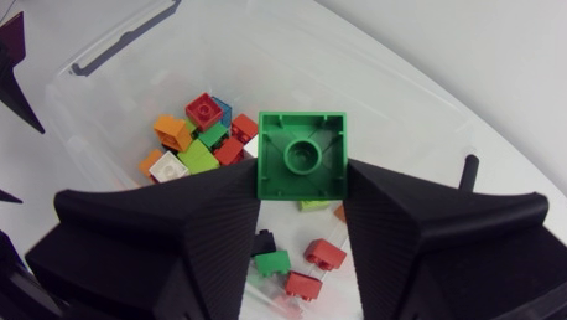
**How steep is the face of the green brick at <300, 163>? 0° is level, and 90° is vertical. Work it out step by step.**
Normal (right, down, forward): x=-0.05, y=-0.27, z=-0.96
Up: x=0.08, y=-0.42, z=-0.90
Result: 12 degrees.

